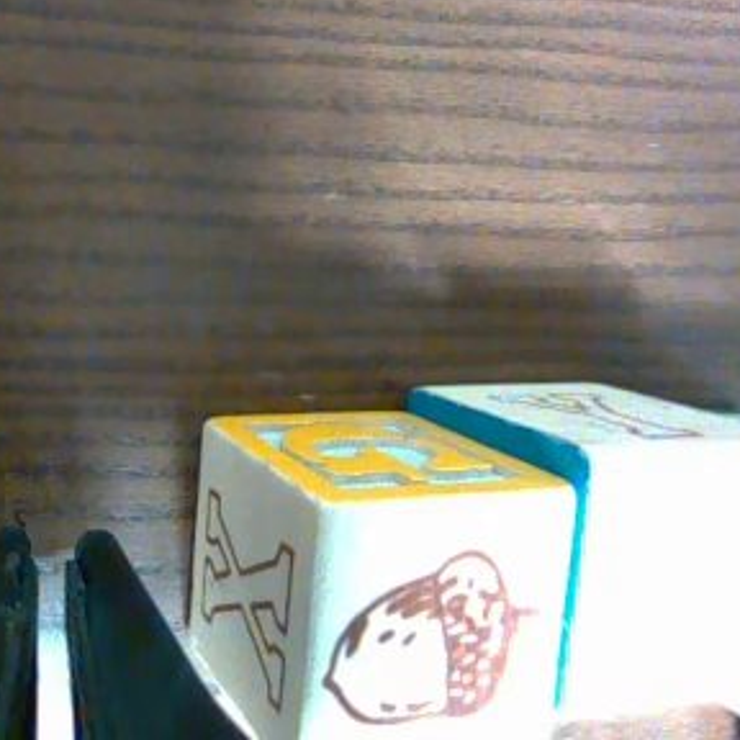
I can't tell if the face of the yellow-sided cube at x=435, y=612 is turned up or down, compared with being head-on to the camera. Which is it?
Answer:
Down
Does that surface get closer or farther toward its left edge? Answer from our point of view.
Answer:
Closer
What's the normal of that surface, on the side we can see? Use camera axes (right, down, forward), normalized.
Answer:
[0.52, 0.19, -0.83]
